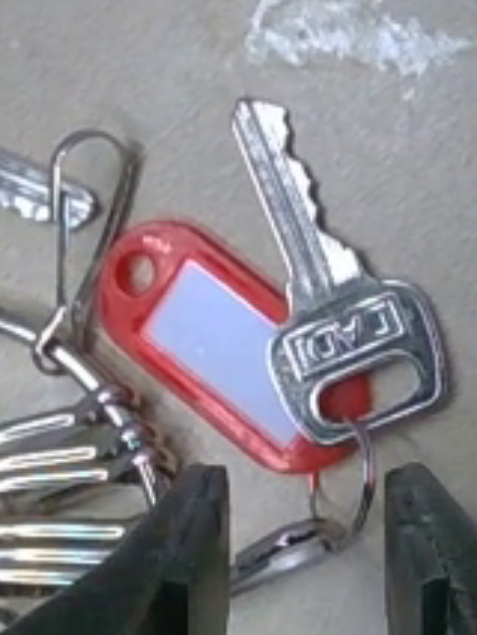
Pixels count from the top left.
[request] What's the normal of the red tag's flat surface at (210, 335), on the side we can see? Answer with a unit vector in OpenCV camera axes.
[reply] x=-0.41, y=0.01, z=-0.91
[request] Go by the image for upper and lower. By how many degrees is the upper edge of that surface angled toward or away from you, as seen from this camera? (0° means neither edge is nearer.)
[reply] 1 deg toward me
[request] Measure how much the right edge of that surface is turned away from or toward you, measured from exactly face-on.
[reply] 26 deg toward me
